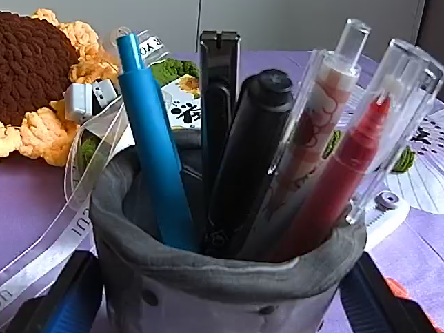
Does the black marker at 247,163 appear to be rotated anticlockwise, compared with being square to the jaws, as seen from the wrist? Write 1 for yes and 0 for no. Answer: 0
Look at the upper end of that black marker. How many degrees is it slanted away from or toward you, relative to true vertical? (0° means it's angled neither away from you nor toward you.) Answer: toward me by 4 degrees
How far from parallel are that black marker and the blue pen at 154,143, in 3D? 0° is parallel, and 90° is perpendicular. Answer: 43 degrees
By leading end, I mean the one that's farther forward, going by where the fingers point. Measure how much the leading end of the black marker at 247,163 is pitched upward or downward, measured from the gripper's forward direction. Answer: downward by 69 degrees
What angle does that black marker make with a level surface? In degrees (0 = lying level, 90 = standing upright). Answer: 83 degrees
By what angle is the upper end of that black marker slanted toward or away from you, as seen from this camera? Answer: toward me by 38 degrees
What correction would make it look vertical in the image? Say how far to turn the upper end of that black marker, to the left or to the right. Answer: turn it to the left by 17 degrees
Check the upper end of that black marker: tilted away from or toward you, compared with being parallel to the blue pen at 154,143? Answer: toward me
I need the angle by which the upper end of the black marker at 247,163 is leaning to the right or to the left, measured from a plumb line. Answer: to the right by 7 degrees
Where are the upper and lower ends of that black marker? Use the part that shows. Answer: 275,68 and 219,257
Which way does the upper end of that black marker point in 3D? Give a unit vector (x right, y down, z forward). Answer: x=0.20, y=-0.77, z=-0.61
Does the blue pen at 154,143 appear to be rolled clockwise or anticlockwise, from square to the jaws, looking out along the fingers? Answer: anticlockwise
